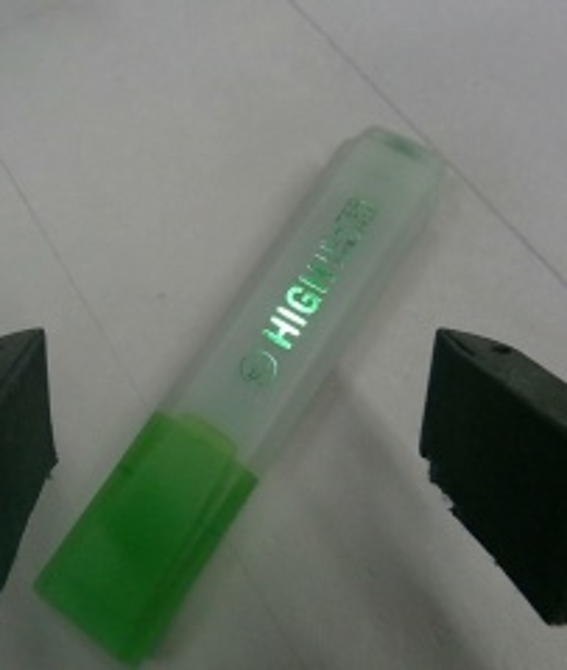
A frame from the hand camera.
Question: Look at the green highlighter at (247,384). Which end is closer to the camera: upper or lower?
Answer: lower

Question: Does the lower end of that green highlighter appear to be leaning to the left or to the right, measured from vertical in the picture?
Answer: left

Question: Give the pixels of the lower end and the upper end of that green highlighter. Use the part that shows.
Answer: (83,631) and (409,138)

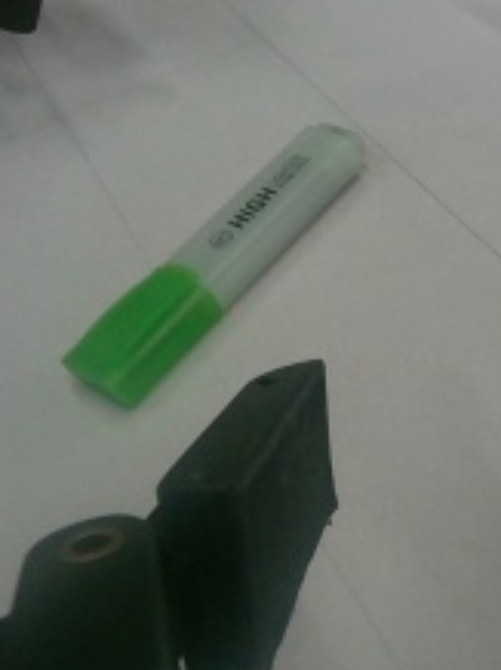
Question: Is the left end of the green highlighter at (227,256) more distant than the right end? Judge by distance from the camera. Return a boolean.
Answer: false

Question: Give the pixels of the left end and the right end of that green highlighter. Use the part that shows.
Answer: (93,389) and (353,131)

